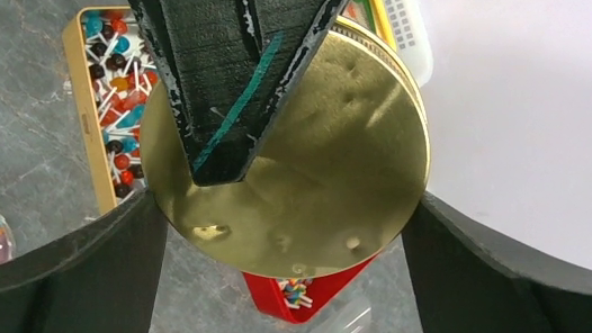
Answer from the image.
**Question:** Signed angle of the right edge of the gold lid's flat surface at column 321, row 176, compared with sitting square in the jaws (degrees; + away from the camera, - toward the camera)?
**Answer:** -3

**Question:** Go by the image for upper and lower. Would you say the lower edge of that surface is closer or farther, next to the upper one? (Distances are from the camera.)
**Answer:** farther

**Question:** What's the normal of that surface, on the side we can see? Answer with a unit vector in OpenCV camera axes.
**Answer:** (-0.03, 0.53, -0.85)

